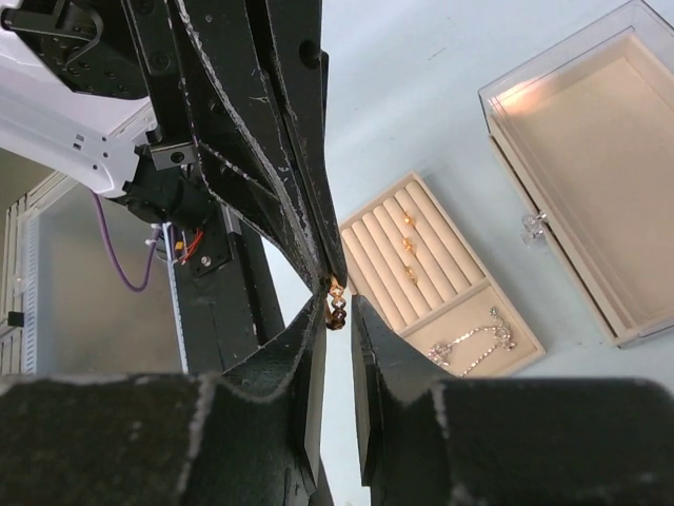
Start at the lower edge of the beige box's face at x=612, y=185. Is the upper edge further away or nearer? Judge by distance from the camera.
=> further away
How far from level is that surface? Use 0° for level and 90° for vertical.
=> 2 degrees
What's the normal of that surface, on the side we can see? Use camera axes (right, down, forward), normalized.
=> [-0.44, -0.27, -0.85]
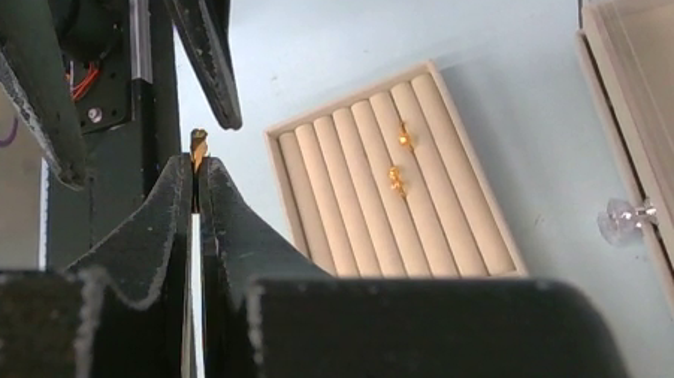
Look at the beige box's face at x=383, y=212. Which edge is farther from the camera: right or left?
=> the left edge
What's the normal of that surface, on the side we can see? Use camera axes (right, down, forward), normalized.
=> [-0.35, -0.15, -0.92]
